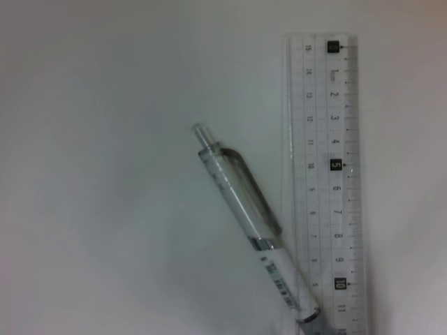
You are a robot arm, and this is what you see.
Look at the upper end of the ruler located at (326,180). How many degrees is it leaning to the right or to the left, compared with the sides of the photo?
Left by 3 degrees.

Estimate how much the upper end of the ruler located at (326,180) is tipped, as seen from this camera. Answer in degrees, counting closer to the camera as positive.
2

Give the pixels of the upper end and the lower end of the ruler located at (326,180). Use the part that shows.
(318,30) and (336,334)

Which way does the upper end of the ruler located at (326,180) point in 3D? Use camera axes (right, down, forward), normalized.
[-0.06, -1.00, 0.01]

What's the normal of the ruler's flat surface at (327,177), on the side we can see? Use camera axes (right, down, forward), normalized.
[-0.13, 0.00, -0.99]

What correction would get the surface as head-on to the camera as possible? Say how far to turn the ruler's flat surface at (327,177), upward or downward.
Turn it up by 2 degrees.

